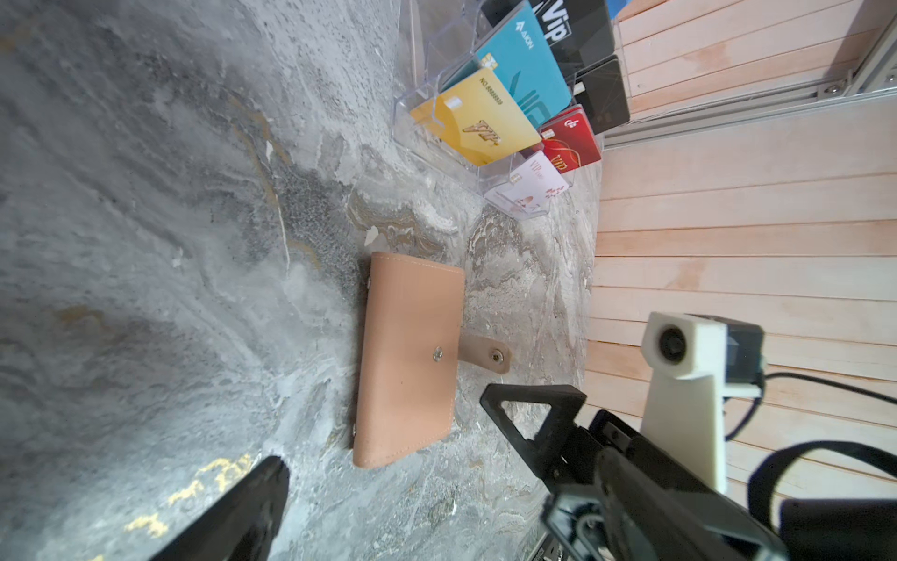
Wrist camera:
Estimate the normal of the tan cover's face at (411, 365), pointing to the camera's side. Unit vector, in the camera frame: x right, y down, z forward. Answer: [0.76, 0.06, -0.65]
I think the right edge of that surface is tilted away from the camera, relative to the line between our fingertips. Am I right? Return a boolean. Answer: True
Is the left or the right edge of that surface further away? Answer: The right edge.
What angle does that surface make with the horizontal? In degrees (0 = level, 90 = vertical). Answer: 5°.
